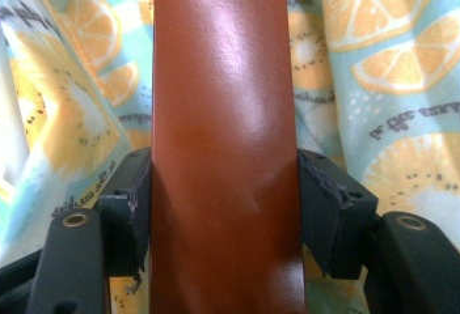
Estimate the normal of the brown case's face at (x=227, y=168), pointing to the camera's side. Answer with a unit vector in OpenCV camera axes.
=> x=0.15, y=-0.16, z=-0.98
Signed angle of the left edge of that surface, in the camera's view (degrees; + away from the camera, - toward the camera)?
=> -8
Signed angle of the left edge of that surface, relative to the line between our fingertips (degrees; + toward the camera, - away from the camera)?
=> 1
